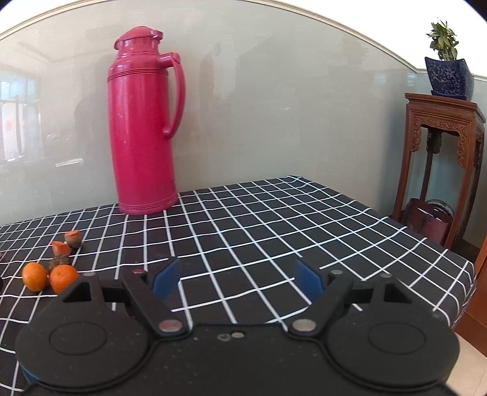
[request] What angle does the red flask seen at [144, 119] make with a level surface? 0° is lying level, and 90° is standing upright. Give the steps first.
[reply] Ends: upper [150, 26]; lower [149, 213]
Axis, lower to upper (right, down, forward): (0.03, -0.96, -0.28)
Up: (-0.01, -0.94, -0.35)
Result: 85°
